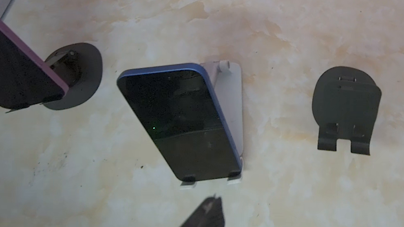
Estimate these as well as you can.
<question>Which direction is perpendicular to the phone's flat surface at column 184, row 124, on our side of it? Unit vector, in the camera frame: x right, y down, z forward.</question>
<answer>(-0.22, 0.73, -0.65)</answer>
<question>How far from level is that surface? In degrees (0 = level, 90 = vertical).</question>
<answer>55°.</answer>
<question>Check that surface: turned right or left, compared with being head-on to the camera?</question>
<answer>Left.</answer>
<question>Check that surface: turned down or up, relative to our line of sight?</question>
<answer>Down.</answer>
